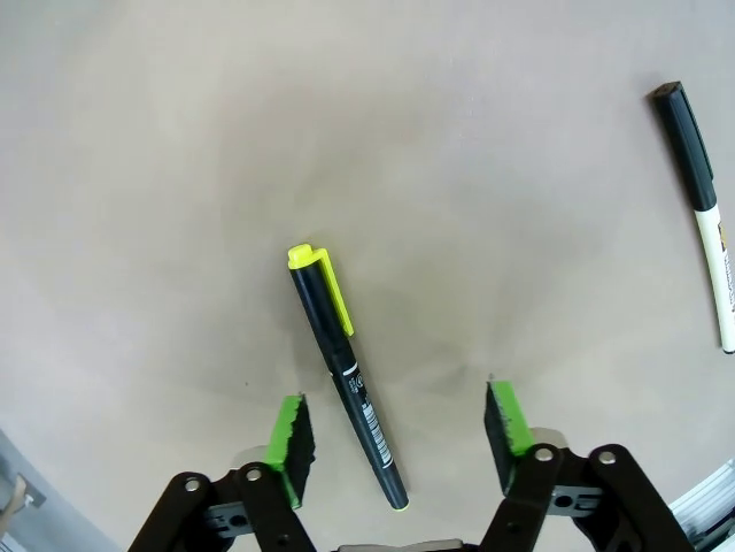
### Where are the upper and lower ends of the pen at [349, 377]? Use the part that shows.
[303, 244] and [399, 510]

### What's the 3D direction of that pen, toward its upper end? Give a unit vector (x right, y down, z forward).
(-0.27, -0.91, -0.32)

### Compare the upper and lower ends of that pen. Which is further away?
the lower end

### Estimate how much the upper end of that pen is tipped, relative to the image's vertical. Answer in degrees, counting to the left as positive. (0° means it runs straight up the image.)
20

